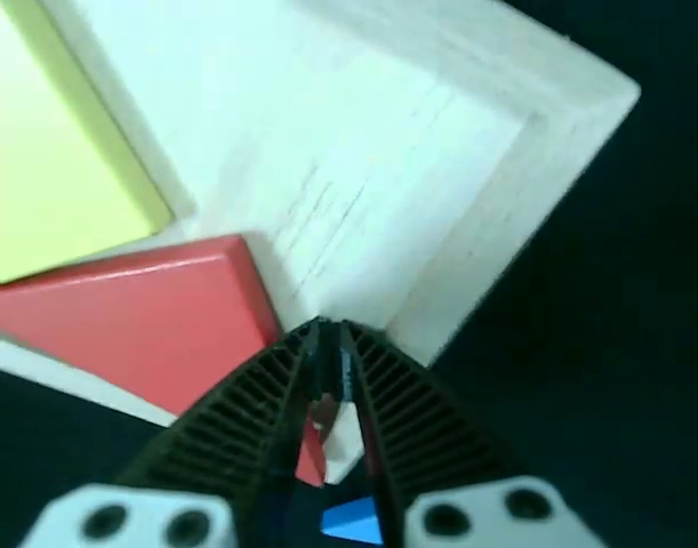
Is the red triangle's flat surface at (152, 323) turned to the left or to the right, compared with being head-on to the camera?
To the left.
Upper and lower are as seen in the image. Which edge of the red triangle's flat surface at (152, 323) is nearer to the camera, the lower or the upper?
The upper edge.
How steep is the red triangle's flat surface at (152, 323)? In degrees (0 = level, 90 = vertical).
2°.
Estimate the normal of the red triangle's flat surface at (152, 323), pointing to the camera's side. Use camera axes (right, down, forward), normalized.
(-0.07, 0.59, -0.81)
